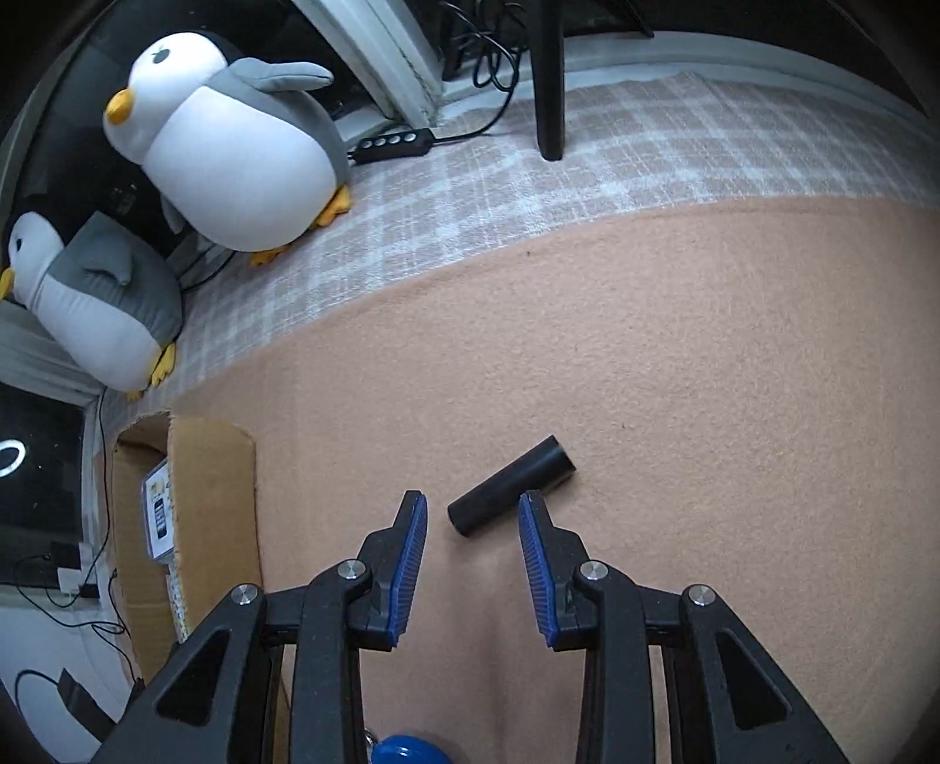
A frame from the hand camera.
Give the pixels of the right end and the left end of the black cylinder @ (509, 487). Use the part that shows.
(564, 449) and (452, 524)
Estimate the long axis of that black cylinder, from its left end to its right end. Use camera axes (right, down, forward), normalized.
[0.79, -0.59, -0.14]
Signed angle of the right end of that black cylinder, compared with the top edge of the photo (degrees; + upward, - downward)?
33
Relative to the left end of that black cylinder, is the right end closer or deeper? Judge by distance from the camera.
Closer
